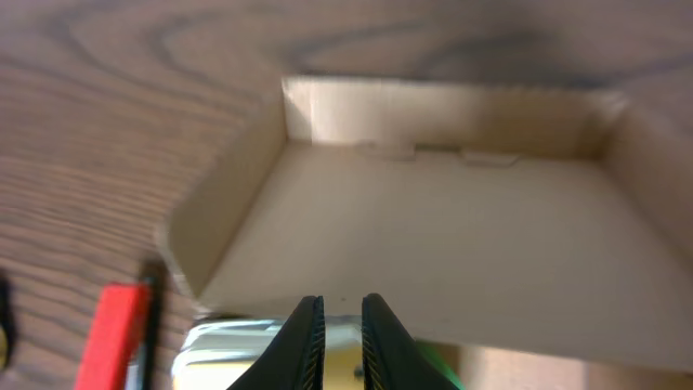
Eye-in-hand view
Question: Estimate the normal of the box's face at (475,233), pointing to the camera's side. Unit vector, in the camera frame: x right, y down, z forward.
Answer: [0.01, -0.79, -0.62]

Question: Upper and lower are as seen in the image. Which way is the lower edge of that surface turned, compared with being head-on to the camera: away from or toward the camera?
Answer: toward the camera

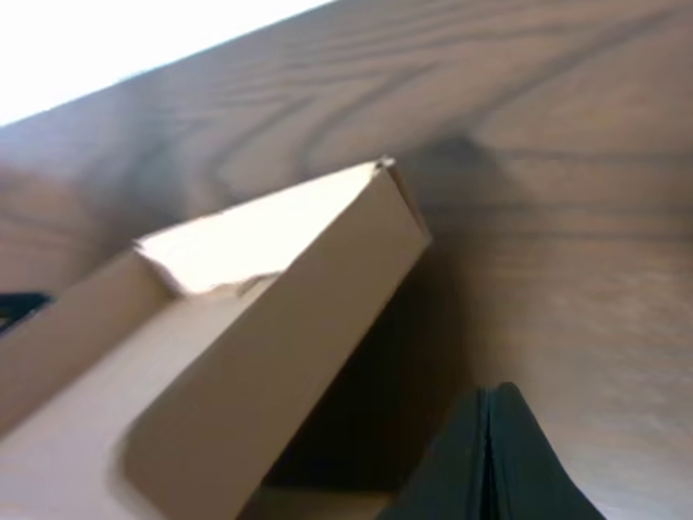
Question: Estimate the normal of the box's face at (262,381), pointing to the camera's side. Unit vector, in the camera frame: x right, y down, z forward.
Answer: [0.67, -0.12, -0.73]

